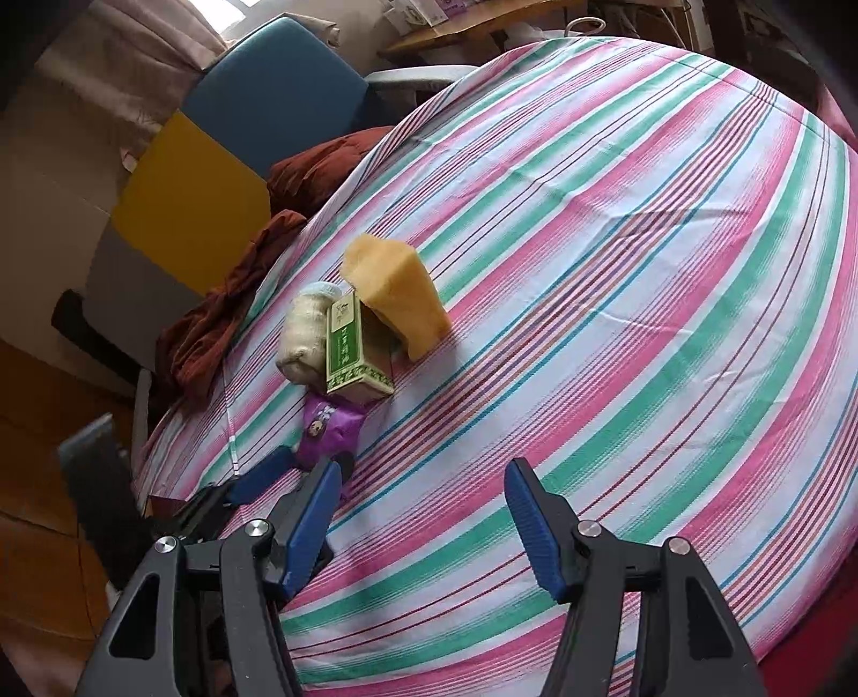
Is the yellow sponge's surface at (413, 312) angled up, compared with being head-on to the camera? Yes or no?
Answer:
No
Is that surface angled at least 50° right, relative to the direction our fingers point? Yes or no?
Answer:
No
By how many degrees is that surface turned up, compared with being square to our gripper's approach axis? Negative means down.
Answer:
-23
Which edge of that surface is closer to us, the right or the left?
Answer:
The left edge
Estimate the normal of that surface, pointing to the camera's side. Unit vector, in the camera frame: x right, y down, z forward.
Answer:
[0.56, 0.46, -0.69]
